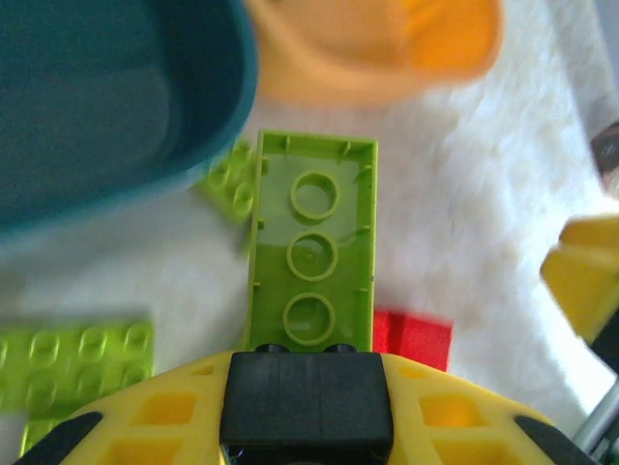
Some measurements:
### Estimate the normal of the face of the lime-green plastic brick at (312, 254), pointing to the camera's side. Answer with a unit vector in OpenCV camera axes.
[0.14, -0.15, -0.98]

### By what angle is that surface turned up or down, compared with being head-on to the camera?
up by 5 degrees

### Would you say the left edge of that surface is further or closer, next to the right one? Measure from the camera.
closer

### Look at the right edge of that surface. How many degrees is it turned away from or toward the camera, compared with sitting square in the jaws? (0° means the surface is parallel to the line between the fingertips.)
away from the camera by 7 degrees

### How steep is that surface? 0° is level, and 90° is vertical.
22 degrees

